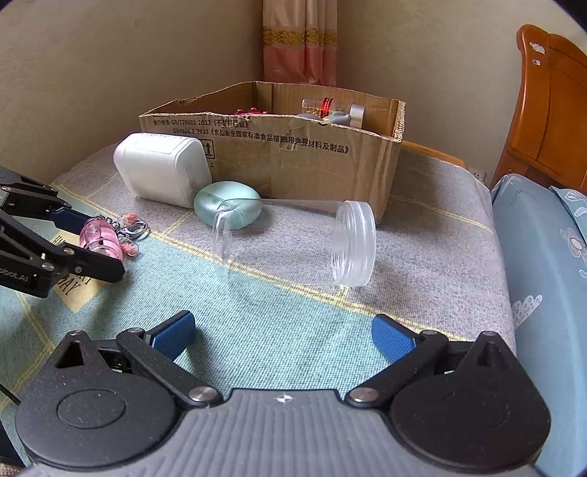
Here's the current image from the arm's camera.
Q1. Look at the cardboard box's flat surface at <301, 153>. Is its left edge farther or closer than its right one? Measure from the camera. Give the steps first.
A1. Normal (right, down, forward): (-0.35, 0.59, -0.73)
Result: Farther.

